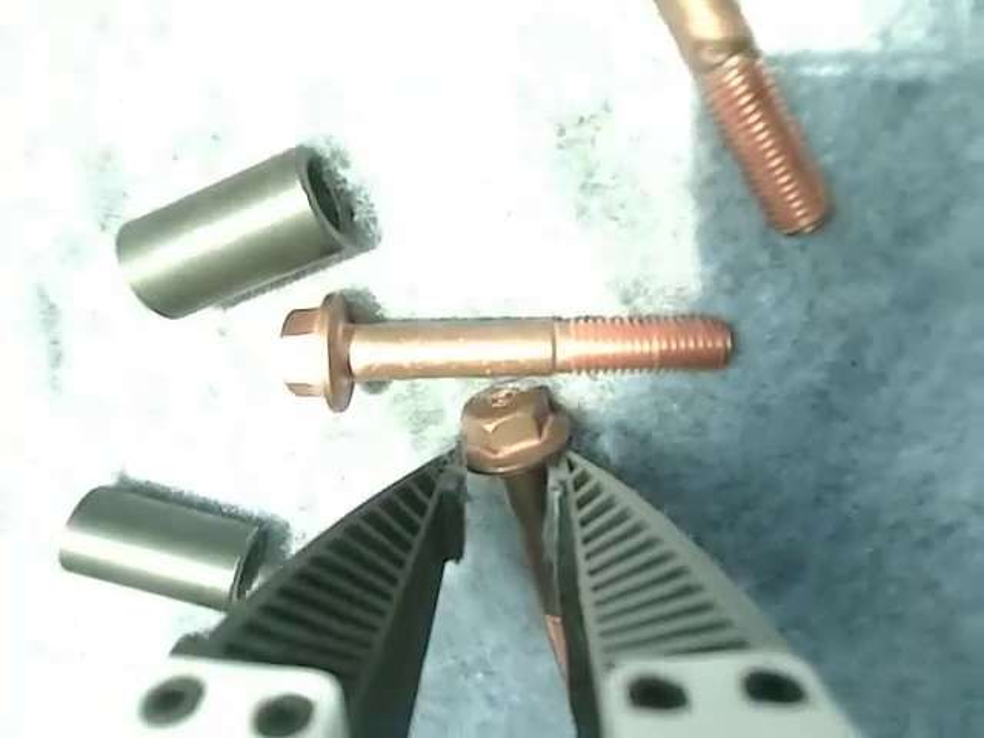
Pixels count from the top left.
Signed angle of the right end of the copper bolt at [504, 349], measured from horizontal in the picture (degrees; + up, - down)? 2
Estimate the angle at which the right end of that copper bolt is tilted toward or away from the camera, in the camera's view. away from the camera by 2°
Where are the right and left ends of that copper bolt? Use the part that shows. [730, 341] and [281, 356]
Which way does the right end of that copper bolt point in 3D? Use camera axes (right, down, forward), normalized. [1.00, -0.03, 0.01]
